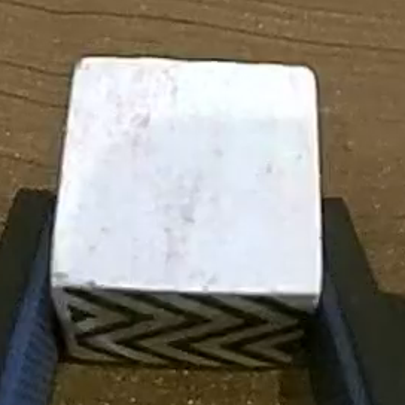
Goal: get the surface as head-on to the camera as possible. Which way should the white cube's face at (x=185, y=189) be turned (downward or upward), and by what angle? turn it 24 degrees downward
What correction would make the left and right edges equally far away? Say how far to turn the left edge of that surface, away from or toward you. turn it 3 degrees away from me
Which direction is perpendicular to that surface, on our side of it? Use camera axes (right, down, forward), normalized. (0.06, -0.39, -0.92)
